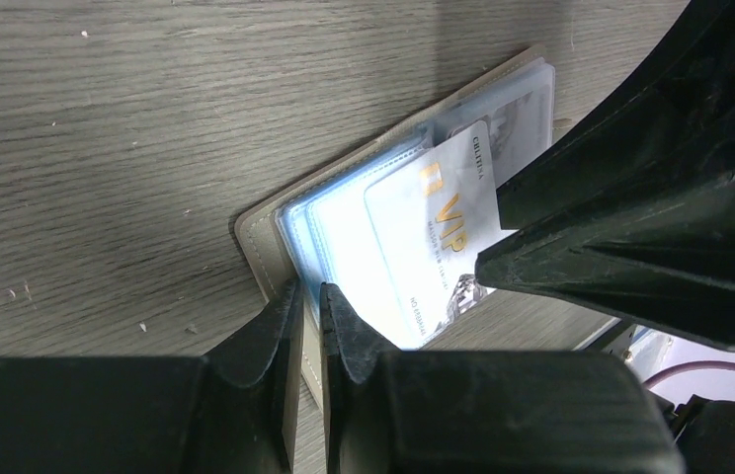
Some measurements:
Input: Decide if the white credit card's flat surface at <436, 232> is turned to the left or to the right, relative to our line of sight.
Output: Right
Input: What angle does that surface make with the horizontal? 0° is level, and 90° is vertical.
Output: 7°
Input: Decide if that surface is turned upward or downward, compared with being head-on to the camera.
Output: Down
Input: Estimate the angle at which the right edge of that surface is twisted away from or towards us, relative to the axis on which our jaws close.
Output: 27° away
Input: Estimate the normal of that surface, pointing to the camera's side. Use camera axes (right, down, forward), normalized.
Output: x=0.56, y=0.31, z=-0.77
